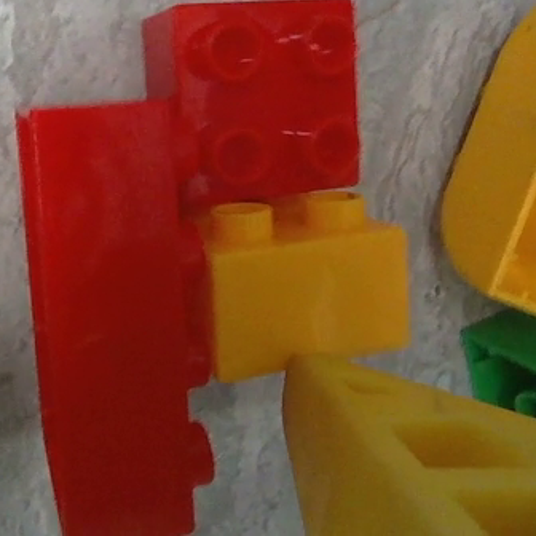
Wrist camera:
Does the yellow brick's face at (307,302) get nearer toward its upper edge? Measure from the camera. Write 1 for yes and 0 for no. 1
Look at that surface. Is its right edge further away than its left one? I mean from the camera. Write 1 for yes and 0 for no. 1
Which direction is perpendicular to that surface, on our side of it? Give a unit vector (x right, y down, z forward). [0.43, 0.25, -0.87]
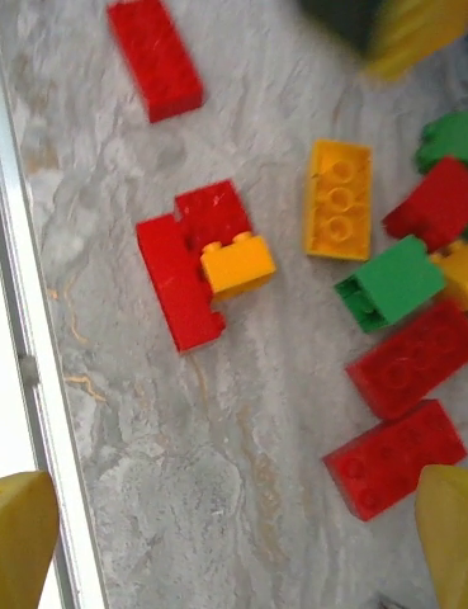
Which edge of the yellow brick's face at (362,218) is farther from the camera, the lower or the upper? the upper edge
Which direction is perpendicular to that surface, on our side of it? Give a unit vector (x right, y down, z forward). [0.05, -0.23, -0.97]
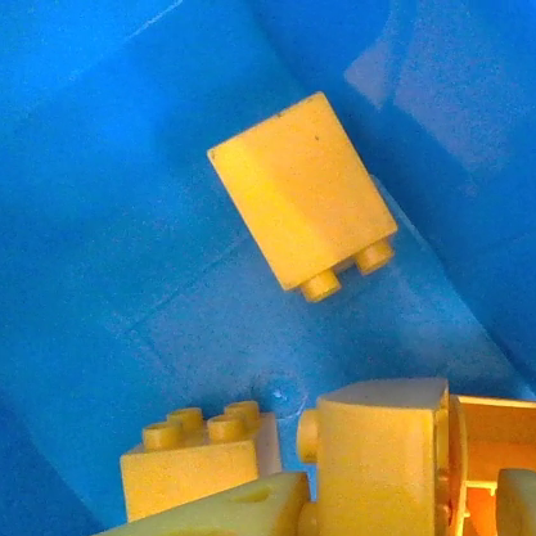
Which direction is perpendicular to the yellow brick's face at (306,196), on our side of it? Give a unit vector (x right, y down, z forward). [-0.17, -0.06, -0.98]
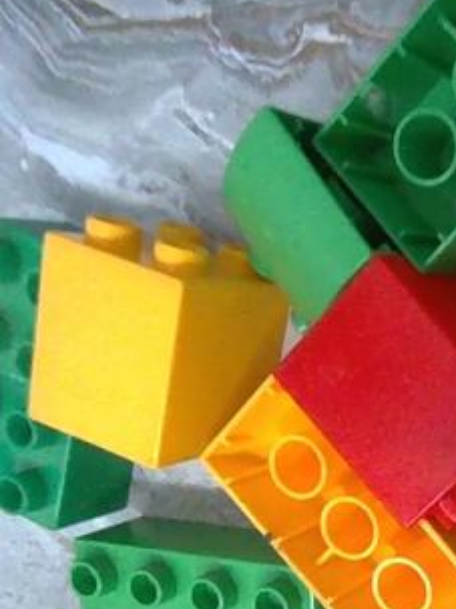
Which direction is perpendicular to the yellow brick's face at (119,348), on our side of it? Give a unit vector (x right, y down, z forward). [-0.65, 0.06, -0.76]
